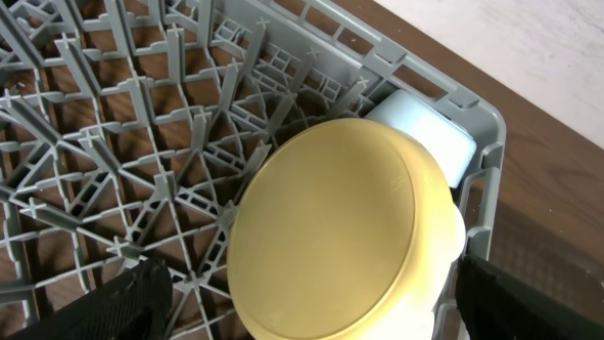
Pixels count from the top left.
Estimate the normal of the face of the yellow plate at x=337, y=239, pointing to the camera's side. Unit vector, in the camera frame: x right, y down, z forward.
(-0.57, -0.43, -0.70)
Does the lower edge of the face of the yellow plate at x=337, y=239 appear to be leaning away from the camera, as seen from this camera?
Nope
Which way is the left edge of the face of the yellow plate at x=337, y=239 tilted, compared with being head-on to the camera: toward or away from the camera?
Away
